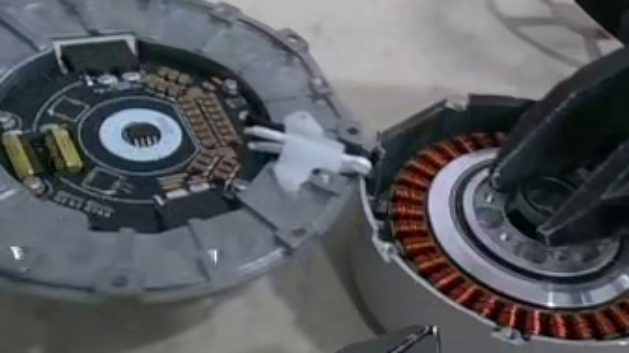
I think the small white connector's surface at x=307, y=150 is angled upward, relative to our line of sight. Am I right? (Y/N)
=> Y
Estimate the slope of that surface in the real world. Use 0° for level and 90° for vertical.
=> 9°
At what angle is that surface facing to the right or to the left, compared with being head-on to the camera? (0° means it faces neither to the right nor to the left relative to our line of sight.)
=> 2° to the right
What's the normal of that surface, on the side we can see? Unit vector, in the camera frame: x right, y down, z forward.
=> [0.04, -0.63, -0.77]
